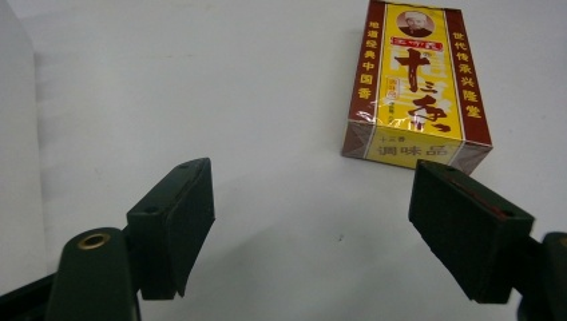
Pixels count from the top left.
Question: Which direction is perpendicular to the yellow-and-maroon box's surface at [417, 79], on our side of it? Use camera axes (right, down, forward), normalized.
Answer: (0.00, -0.60, -0.80)

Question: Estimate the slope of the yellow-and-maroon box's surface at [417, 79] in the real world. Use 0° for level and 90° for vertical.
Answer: 0°

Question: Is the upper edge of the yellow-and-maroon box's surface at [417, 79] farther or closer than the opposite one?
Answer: Farther

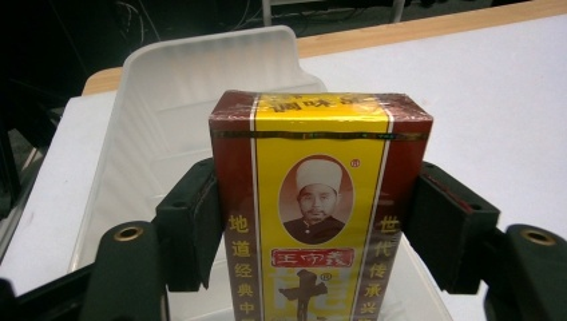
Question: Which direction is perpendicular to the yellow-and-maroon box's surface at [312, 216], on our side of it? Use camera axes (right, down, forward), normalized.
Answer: (0.01, 0.42, -0.91)

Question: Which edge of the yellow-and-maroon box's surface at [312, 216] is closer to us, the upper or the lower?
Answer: Upper

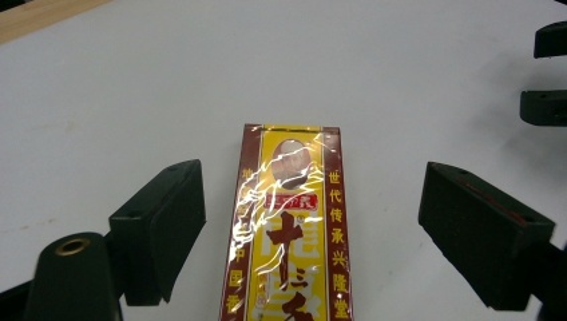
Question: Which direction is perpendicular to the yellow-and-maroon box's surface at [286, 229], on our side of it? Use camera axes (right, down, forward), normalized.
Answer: (0.03, -0.50, -0.86)

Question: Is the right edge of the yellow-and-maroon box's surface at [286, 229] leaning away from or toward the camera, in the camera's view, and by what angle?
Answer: Away by 2°

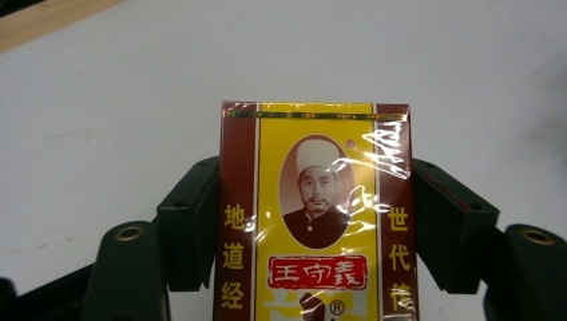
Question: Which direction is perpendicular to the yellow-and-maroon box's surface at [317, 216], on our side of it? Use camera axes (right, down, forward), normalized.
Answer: (0.01, -0.17, -0.98)

